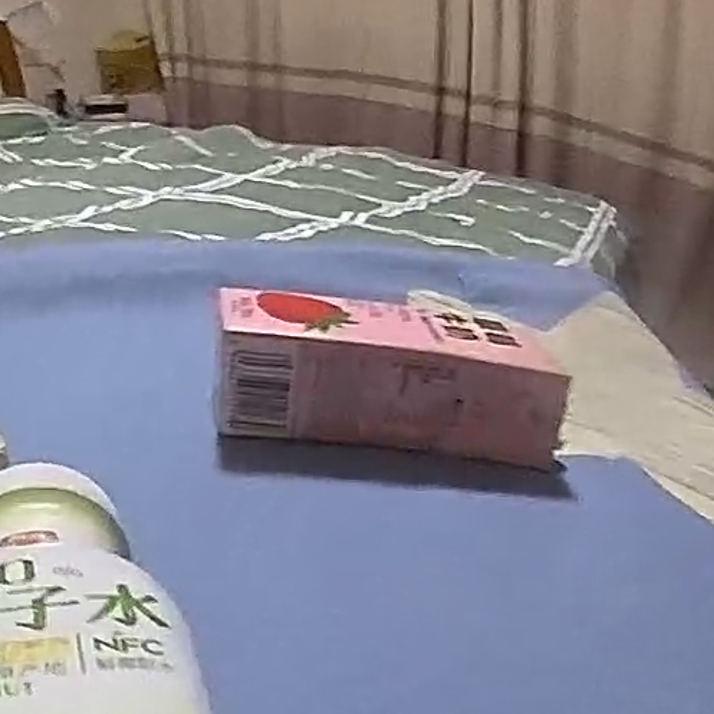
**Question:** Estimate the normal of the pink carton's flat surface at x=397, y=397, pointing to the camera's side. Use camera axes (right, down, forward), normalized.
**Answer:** (0.14, 0.27, -0.95)

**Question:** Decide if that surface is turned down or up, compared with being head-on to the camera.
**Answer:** Down.

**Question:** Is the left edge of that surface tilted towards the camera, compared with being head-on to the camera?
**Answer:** Yes.

